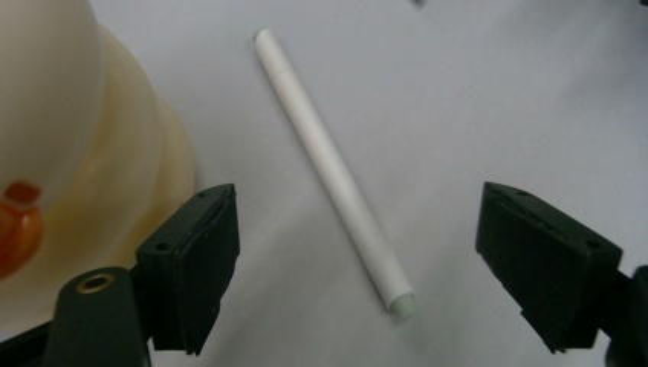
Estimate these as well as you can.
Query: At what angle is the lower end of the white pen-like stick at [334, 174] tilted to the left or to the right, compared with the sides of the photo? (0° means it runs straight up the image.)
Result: 28° to the right
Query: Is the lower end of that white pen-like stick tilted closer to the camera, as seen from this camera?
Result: yes
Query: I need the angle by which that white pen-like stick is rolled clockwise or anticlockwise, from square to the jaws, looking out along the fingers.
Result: 30° anticlockwise
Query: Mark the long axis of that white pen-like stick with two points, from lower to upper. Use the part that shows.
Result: [408, 316] and [259, 31]
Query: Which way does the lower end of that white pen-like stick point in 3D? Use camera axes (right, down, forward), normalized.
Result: (0.44, 0.86, -0.26)
